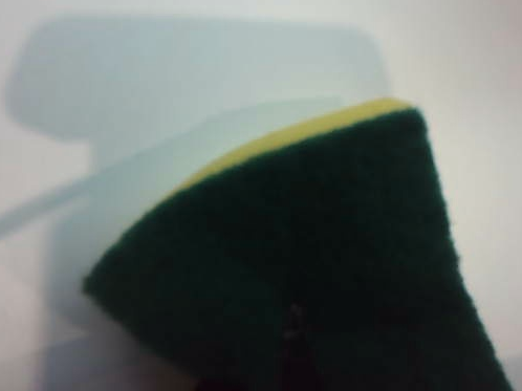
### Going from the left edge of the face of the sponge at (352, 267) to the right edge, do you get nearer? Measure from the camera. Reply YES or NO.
NO

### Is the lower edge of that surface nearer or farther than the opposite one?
farther

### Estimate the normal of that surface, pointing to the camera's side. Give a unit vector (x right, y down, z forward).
(0.35, 0.07, -0.93)

